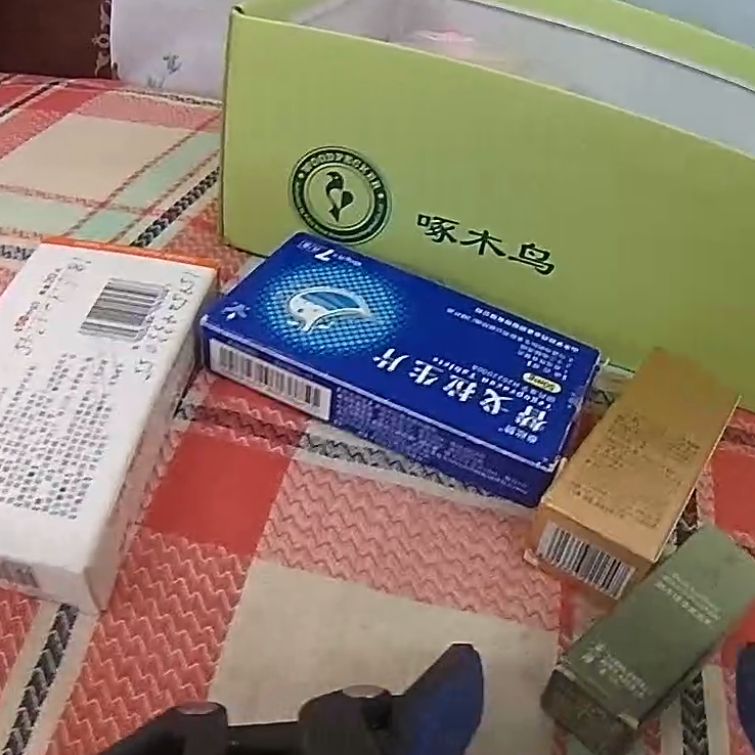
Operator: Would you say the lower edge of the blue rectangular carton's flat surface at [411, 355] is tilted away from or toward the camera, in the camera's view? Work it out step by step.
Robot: Normal (right, down, forward): [0.10, -0.71, -0.70]
Result: toward the camera
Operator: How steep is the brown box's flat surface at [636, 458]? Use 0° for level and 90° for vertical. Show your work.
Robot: Normal (right, down, forward): [0.10, -0.73, -0.67]
Up: [0.09, -0.73, -0.67]
Result: 0°
